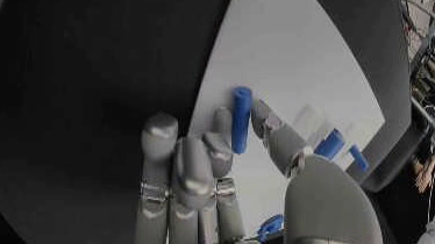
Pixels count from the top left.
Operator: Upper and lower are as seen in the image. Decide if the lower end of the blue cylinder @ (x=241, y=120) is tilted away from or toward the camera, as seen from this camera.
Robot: Away
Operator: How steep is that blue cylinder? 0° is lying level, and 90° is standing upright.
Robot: 1 degree
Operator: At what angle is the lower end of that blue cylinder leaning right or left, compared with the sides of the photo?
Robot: Left by 5 degrees
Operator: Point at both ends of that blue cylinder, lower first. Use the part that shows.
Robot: (x=238, y=153) and (x=244, y=87)
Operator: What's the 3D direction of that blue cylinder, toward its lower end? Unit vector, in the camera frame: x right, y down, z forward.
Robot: (0.01, 0.81, 0.59)
